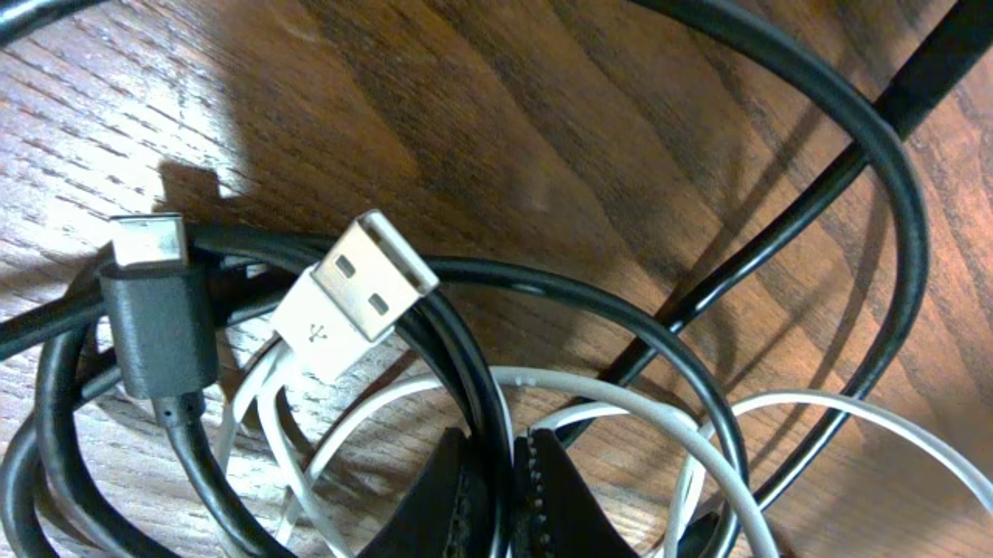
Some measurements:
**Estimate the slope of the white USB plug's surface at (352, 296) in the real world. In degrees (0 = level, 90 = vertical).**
30 degrees

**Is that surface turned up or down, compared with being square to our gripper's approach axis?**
up

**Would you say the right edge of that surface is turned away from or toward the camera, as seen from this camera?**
toward

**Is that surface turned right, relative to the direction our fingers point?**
no

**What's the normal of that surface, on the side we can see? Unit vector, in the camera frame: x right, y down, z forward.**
(-0.24, 0.28, -0.93)

